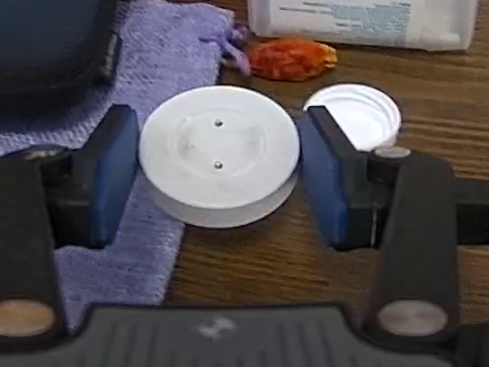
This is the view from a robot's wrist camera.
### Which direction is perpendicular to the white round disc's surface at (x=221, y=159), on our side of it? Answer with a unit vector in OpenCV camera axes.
[-0.02, -0.59, -0.81]

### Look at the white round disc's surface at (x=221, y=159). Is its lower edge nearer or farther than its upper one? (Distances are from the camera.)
Nearer

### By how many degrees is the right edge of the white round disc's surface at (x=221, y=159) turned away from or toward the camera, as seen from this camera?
Toward by 3°

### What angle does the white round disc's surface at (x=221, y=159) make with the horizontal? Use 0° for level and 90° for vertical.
7°

